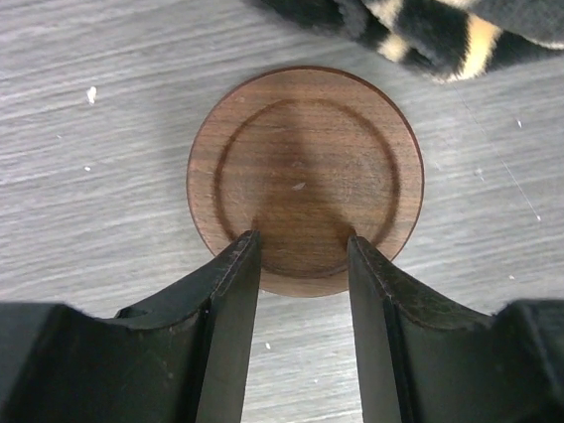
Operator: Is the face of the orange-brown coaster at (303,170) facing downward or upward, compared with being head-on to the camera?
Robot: down
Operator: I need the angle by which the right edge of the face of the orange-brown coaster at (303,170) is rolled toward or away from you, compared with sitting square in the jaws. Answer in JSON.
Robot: {"direction": "toward", "degrees": 1}
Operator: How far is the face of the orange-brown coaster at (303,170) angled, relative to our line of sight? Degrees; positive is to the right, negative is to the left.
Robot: -1
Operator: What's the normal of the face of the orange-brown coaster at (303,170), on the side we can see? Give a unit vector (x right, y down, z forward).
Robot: (-0.07, 0.30, -0.95)
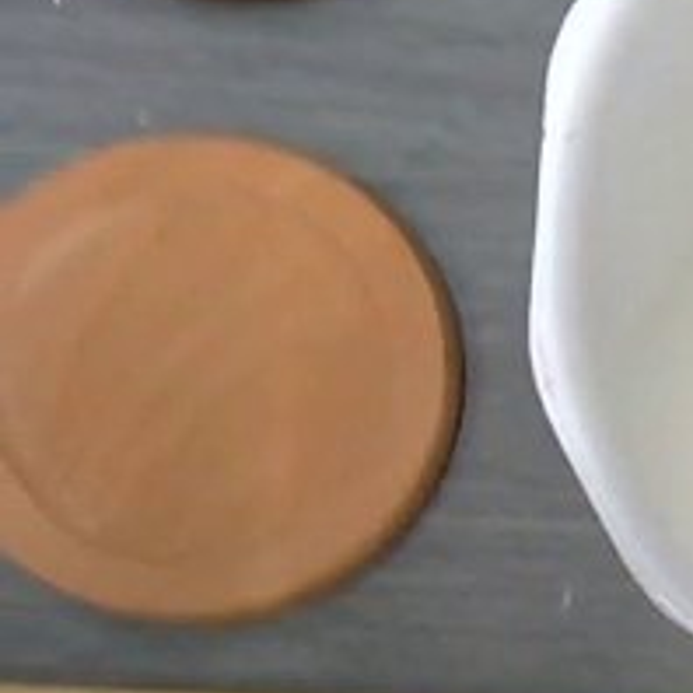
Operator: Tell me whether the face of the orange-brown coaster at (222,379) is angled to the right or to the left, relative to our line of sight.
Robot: left
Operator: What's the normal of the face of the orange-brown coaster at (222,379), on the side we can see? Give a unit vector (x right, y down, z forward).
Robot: (-0.39, -0.25, -0.88)
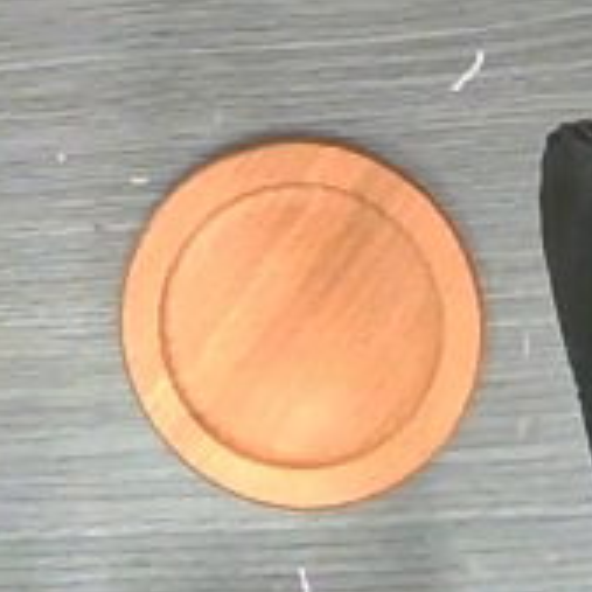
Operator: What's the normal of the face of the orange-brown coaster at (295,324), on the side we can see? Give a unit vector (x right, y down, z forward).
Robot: (-0.08, 0.09, -0.99)
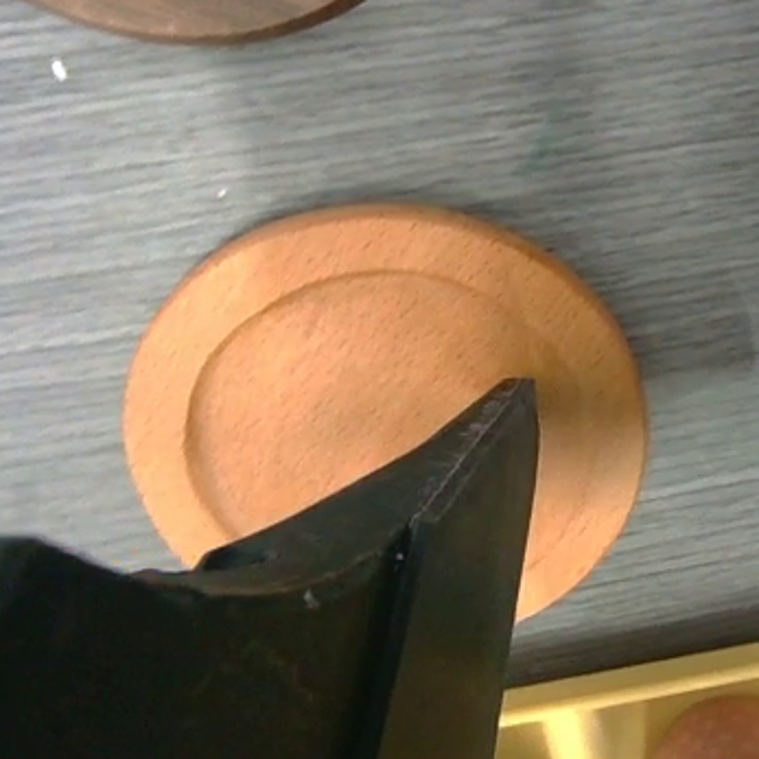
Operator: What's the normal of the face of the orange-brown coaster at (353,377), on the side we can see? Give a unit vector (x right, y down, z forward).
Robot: (-0.17, 0.46, -0.87)
